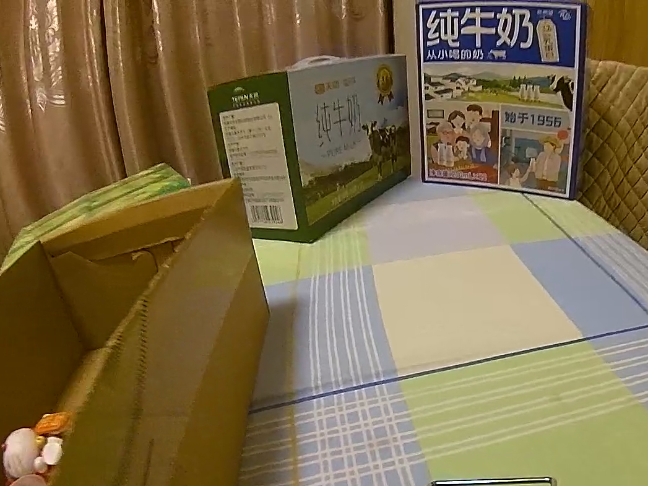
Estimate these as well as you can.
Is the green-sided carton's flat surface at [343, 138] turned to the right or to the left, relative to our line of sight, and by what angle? To the right by 56 degrees
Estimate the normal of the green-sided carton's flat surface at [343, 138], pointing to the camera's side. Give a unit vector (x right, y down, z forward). x=0.82, y=0.09, z=-0.57
